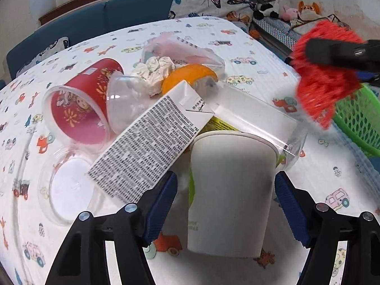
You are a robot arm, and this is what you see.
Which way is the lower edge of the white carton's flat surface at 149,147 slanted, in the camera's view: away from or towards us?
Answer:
Towards us.
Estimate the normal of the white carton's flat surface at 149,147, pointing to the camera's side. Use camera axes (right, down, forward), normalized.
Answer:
x=0.45, y=-0.17, z=-0.88
